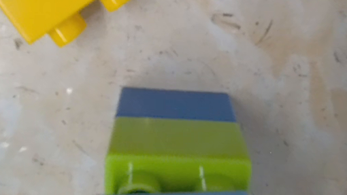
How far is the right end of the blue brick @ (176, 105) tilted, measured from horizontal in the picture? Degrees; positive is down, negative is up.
2
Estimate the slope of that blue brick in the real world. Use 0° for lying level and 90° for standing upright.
1°
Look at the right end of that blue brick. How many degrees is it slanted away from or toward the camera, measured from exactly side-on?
3° away from the camera
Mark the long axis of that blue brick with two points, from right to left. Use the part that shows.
(236, 107) and (116, 102)
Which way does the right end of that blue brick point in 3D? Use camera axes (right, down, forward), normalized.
x=1.00, y=0.04, z=0.04
